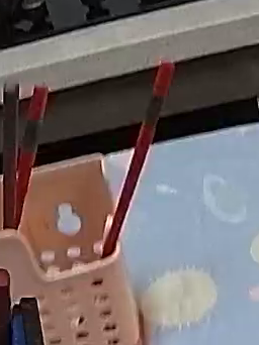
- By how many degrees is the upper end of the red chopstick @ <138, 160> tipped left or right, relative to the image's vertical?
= 18° right
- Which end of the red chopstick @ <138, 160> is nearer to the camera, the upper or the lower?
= upper
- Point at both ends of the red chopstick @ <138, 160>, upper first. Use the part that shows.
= <169, 61> and <104, 258>
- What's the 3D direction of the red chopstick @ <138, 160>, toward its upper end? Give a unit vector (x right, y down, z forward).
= (0.29, -0.89, -0.36)
